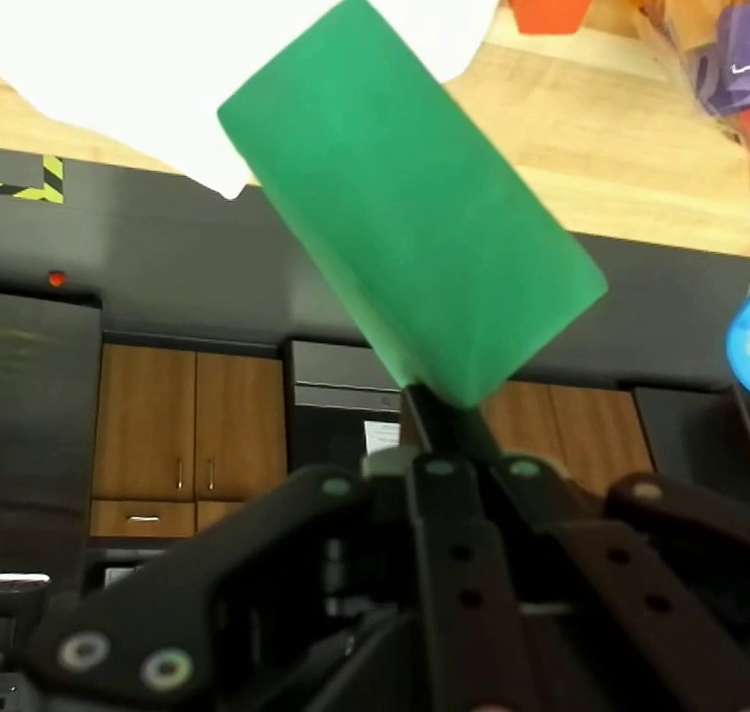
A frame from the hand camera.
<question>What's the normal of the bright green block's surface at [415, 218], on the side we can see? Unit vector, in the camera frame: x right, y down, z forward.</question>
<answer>x=0.02, y=0.04, z=-1.00</answer>
